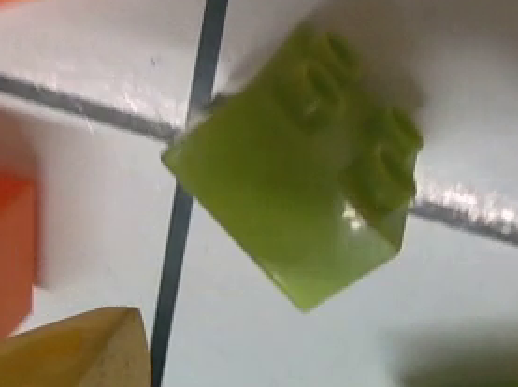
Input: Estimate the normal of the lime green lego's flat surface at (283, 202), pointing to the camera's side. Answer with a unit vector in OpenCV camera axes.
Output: [-0.27, 0.45, -0.85]
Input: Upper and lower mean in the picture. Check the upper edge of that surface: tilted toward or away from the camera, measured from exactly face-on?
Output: toward
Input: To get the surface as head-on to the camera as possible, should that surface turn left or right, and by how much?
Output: turn it right by 16°
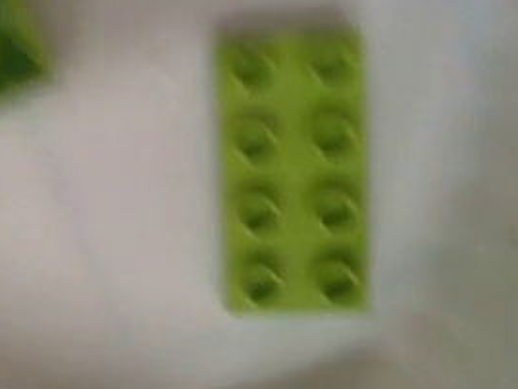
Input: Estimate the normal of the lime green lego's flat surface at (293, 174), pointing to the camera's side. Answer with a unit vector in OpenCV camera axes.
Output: [0.06, 0.20, -0.98]
